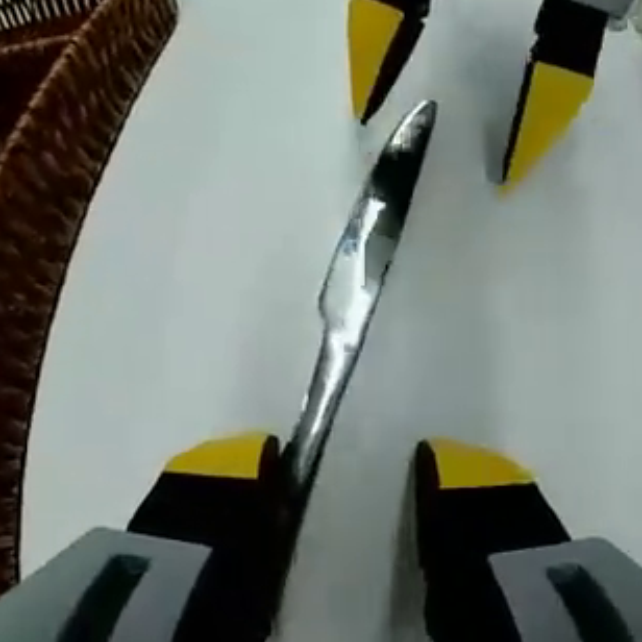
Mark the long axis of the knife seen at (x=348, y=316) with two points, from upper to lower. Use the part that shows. (x=414, y=95) and (x=277, y=534)
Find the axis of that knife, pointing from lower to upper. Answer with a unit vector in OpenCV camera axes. x=0.31, y=-0.93, z=0.21
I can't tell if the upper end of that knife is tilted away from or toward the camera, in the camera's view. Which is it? away from the camera
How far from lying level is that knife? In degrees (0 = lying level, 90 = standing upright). 3°
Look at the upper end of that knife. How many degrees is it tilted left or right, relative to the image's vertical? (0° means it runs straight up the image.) 17° right
